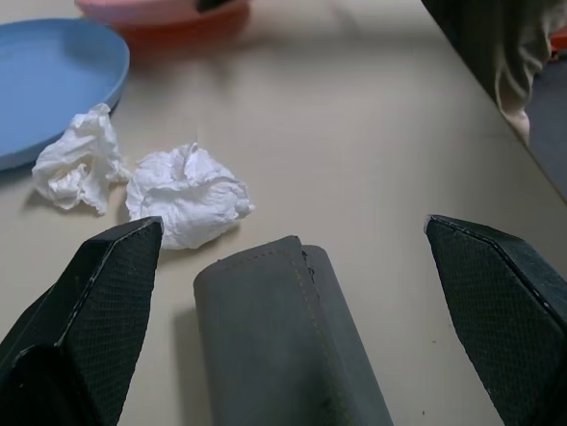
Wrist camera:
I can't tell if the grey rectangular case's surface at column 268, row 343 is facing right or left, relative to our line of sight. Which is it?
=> left
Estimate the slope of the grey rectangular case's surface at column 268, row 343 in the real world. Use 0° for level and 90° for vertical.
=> 7 degrees
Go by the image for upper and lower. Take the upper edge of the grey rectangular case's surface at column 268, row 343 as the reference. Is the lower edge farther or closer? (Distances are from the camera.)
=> closer
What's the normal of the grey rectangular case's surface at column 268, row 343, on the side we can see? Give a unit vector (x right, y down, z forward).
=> [-0.14, -0.56, -0.81]
